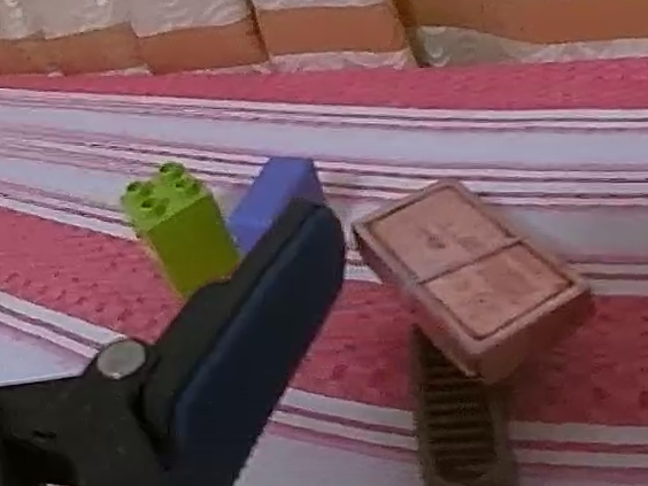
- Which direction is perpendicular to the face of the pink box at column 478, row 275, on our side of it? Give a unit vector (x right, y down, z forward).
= (-0.19, -0.76, -0.62)
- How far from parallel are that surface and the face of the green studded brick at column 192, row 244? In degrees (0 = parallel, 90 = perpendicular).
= 85°
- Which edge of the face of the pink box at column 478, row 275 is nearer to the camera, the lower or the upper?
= the lower edge
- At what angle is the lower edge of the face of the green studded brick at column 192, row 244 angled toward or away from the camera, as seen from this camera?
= away from the camera by 25°
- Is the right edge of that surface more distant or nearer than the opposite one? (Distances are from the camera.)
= more distant
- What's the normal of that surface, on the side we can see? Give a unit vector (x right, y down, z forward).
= (0.49, 0.38, -0.78)
